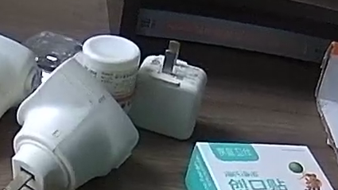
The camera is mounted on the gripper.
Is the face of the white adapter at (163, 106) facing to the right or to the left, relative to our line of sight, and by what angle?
left by 14°
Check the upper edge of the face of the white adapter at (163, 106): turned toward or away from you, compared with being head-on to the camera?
toward
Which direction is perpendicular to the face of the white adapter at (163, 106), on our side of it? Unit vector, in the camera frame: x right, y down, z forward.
x=-0.20, y=0.49, z=-0.85
